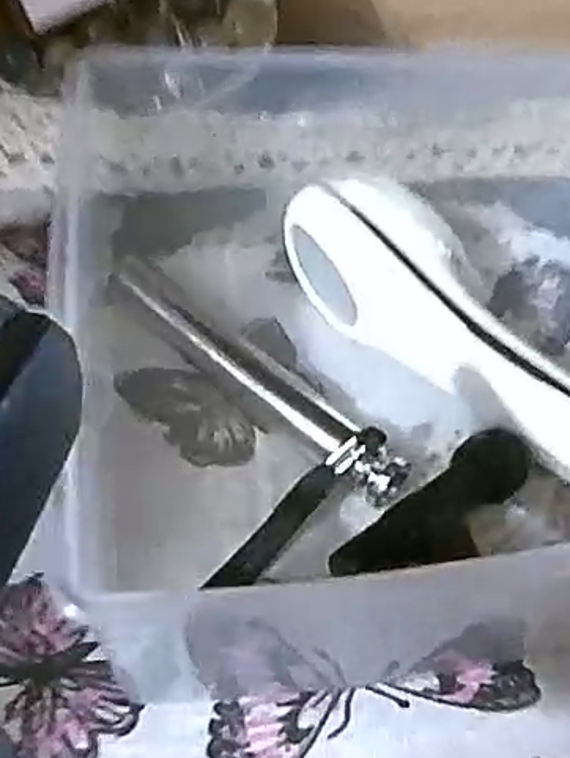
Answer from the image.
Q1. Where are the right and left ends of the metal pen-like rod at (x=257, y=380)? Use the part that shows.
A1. (x=405, y=481) and (x=113, y=271)

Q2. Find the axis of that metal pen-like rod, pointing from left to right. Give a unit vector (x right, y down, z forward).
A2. x=0.70, y=0.49, z=-0.53

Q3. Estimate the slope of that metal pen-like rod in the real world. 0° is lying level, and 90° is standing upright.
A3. 13 deg

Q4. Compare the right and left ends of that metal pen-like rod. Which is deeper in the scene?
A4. left

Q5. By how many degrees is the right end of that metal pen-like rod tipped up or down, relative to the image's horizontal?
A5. down by 36 deg

